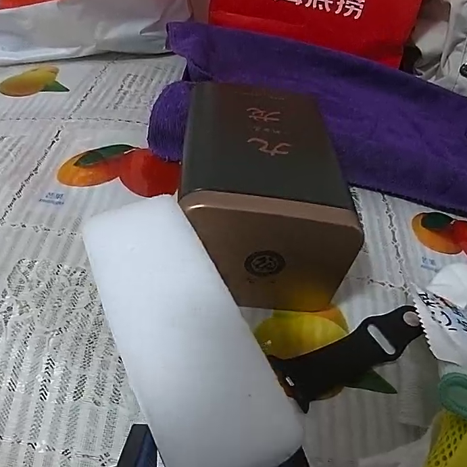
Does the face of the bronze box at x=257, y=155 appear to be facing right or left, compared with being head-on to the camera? Right.
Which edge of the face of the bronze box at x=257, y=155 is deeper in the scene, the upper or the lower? Upper.
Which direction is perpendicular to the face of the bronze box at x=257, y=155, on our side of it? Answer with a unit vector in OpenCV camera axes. [0.15, -0.69, -0.71]
